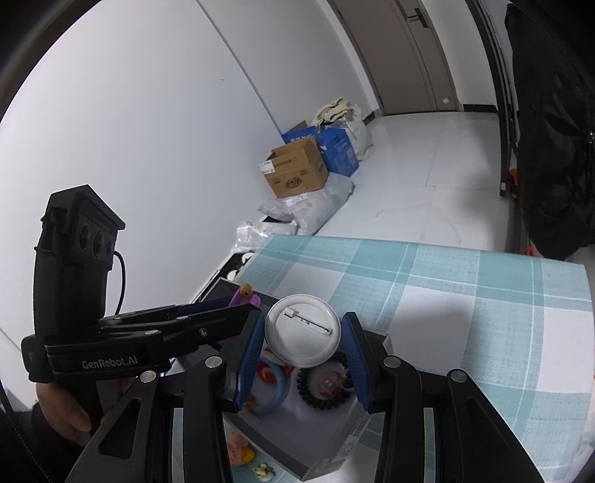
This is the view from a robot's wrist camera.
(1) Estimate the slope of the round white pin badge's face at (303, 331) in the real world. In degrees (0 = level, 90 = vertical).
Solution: 35°.
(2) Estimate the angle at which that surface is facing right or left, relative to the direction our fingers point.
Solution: 7° right.
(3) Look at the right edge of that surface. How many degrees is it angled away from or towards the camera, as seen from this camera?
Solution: 5° away from the camera.
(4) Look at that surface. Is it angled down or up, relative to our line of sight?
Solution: Up.
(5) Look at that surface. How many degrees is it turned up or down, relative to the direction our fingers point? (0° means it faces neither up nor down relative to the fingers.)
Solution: 44° up.
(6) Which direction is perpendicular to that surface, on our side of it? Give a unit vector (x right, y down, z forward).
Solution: (0.07, -0.54, -0.84)
